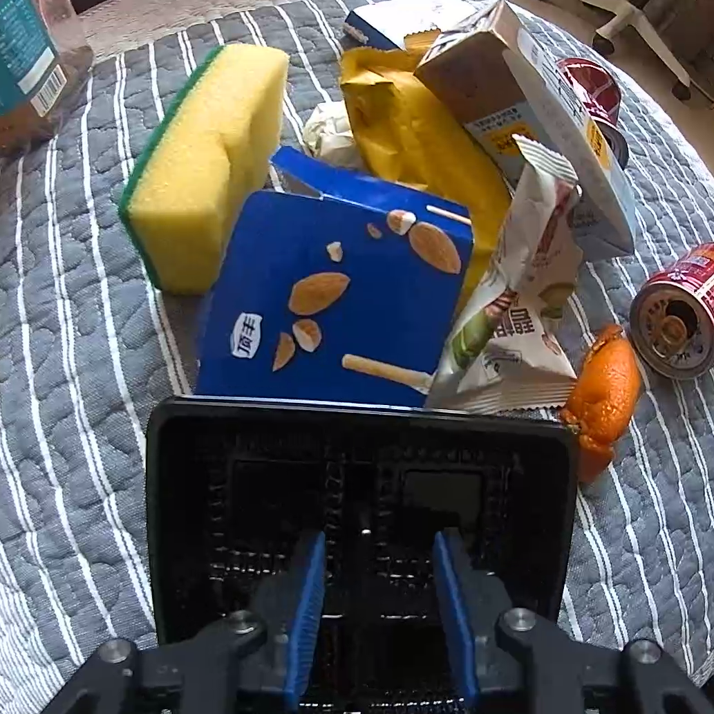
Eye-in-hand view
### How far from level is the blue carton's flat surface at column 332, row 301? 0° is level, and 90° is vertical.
25°

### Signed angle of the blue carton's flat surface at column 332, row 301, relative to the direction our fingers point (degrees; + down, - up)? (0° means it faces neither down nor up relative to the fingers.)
1

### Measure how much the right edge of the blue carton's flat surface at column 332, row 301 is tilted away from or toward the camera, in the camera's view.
3° toward

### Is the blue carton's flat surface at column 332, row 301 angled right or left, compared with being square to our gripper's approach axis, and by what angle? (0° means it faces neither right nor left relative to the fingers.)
2° right

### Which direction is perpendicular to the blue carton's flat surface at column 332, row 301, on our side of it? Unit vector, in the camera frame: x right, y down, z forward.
x=0.00, y=0.11, z=-0.99

